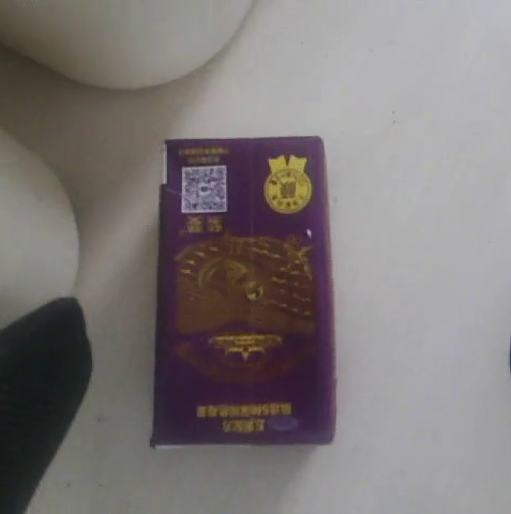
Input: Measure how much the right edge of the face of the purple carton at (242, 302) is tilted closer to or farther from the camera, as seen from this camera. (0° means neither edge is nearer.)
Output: 9 deg closer
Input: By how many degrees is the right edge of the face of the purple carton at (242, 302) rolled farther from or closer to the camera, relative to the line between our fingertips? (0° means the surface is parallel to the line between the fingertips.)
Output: 3 deg closer
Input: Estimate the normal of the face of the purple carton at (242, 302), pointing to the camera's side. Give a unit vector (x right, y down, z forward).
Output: x=-0.13, y=-0.08, z=-0.99
